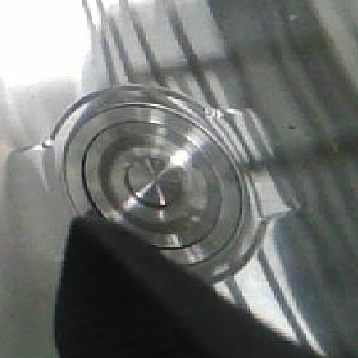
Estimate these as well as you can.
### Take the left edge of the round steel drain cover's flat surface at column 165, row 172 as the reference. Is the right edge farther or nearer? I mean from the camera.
Farther.

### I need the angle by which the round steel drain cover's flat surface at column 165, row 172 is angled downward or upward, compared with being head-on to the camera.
23° upward.

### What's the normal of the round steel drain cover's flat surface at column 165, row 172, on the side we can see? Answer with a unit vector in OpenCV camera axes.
(0.39, -0.36, -0.85)

